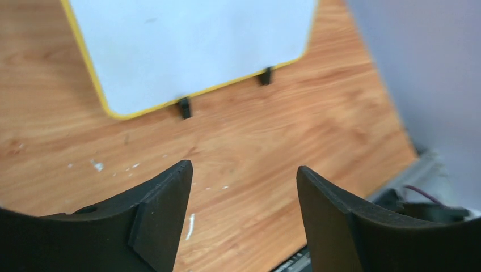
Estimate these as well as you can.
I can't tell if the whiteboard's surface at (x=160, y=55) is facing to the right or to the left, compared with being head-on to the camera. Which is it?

To the right.

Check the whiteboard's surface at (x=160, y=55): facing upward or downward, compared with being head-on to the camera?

Downward.

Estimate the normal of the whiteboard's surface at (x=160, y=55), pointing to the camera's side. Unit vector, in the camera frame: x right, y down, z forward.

[0.61, 0.55, -0.57]

